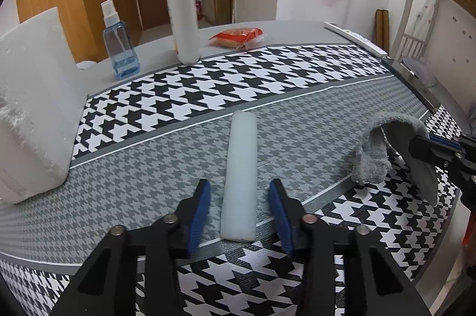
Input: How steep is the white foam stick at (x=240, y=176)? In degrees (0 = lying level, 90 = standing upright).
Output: 0 degrees
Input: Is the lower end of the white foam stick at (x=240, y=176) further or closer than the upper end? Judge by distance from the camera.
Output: Closer
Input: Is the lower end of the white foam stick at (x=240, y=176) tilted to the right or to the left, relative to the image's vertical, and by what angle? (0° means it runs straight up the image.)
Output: Left by 2 degrees
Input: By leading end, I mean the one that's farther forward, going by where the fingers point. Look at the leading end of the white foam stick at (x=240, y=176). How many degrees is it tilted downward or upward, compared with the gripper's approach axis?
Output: Up by 36 degrees
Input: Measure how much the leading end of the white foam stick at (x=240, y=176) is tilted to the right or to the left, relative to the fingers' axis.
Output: Right by 3 degrees
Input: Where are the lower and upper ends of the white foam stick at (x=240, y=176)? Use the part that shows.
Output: (x=238, y=241) and (x=243, y=111)
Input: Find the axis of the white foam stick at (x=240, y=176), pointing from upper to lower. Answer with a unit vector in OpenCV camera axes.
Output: [-0.04, 0.84, -0.53]
